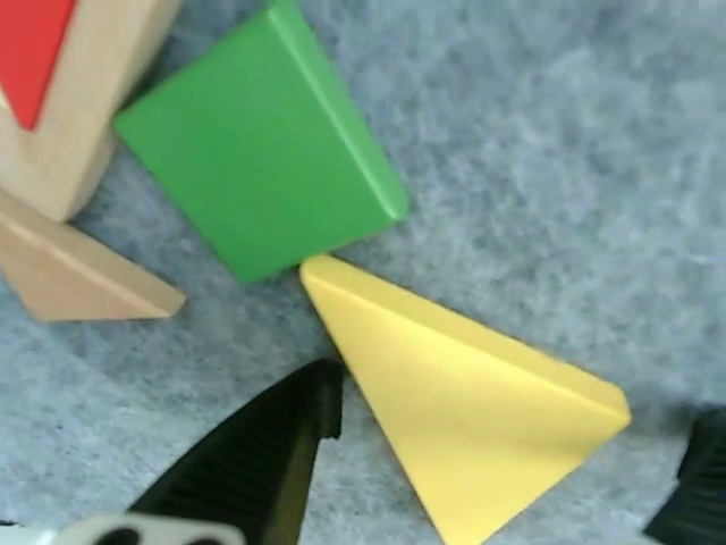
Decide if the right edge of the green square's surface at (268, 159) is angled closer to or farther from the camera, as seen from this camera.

Closer

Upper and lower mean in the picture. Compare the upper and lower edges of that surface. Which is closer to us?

Upper

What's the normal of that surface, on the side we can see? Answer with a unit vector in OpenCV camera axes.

[-0.21, 0.56, -0.80]

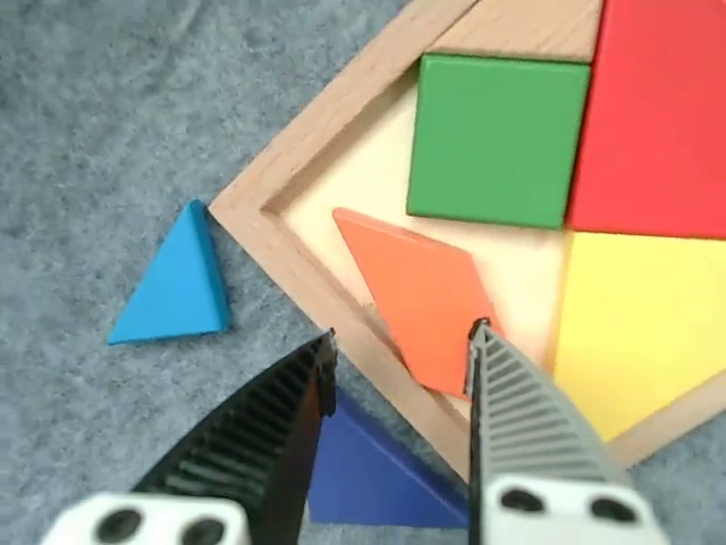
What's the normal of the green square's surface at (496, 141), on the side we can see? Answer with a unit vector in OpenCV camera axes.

[-0.13, 0.25, -0.96]

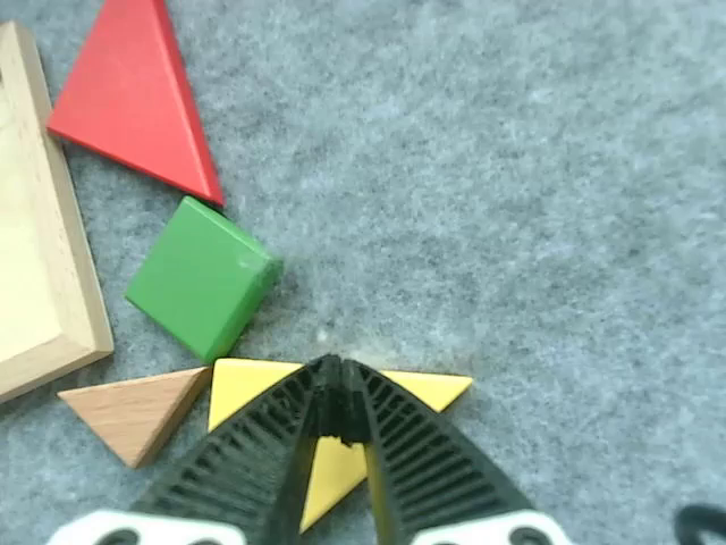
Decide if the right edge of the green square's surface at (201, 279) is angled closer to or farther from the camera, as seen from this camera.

Closer

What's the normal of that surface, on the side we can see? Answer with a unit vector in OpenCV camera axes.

[-0.29, -0.13, -0.95]

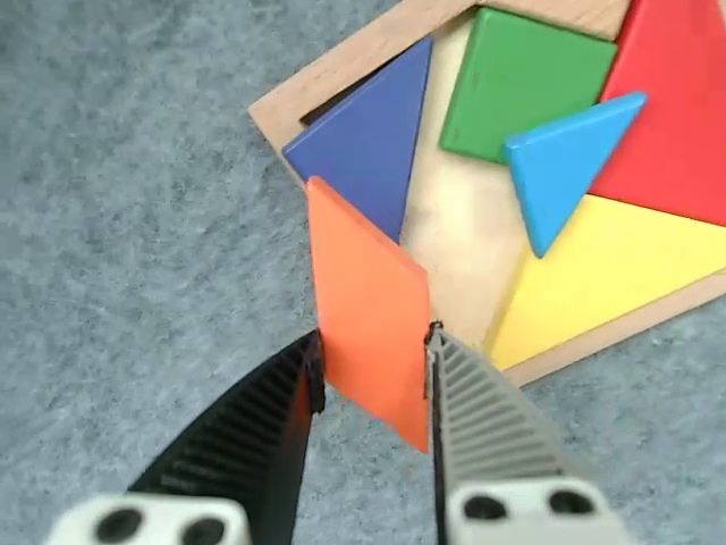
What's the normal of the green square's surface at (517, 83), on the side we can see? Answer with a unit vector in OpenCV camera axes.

[-0.02, 0.43, -0.90]

